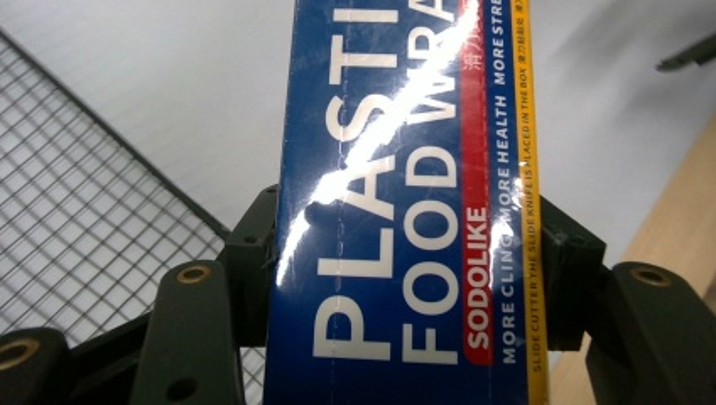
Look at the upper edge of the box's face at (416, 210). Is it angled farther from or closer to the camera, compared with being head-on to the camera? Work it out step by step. Normal (right, down, forward): x=-0.03, y=-0.20, z=-0.98
Result: farther from the camera
